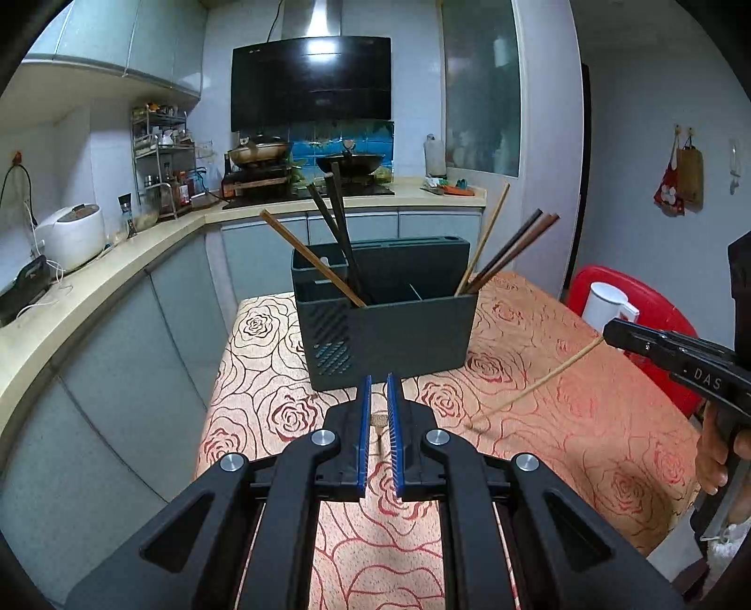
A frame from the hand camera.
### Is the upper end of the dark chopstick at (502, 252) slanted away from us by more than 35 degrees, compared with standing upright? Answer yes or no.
no

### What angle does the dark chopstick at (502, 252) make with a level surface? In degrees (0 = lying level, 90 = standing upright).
53 degrees

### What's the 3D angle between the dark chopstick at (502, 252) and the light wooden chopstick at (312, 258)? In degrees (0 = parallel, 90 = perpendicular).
69 degrees

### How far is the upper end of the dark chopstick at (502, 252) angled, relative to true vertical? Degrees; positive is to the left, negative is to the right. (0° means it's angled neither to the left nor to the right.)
-35

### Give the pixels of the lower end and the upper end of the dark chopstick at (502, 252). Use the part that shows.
(462, 294) and (540, 210)

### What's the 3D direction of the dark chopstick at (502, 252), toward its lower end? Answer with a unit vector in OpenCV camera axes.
x=-0.59, y=0.68, z=0.43

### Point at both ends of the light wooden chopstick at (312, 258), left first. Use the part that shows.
(261, 210) and (364, 307)

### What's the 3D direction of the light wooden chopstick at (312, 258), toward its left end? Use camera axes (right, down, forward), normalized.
x=-0.48, y=-0.48, z=-0.73

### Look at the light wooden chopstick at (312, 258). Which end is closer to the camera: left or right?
the left end

